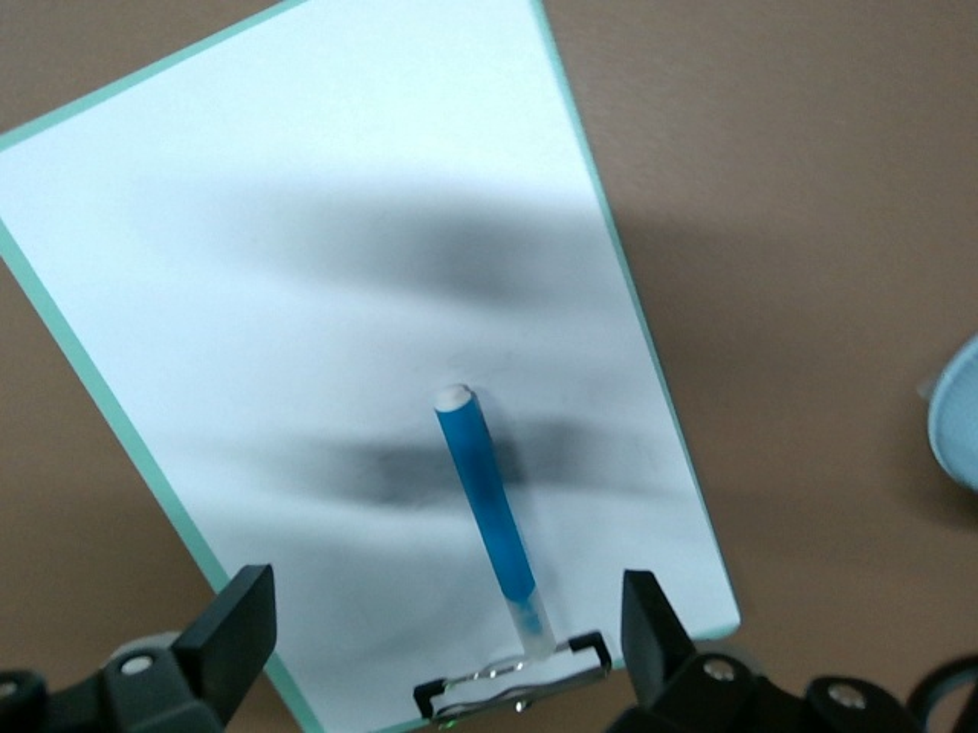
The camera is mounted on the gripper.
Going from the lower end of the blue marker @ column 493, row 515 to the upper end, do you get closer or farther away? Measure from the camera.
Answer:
Closer.
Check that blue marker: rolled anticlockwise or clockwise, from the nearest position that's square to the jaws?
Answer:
Anticlockwise.
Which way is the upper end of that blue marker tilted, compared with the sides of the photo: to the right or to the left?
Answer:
Left.
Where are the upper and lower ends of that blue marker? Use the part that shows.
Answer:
column 448, row 387 and column 543, row 657
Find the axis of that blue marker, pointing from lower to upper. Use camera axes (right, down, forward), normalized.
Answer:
x=-0.28, y=-0.89, z=-0.35
